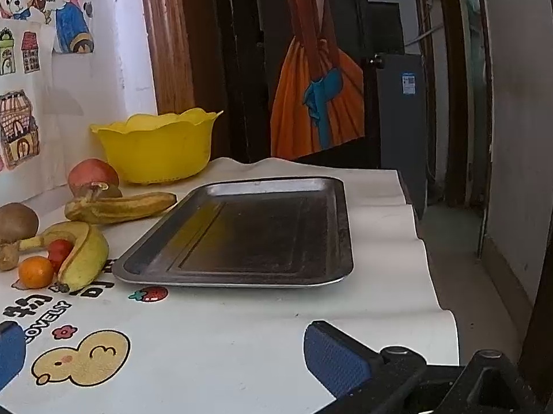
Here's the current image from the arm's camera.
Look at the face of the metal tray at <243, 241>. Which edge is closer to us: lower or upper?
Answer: Lower
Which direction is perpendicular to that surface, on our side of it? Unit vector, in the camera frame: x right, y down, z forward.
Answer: (-0.05, -0.94, -0.32)
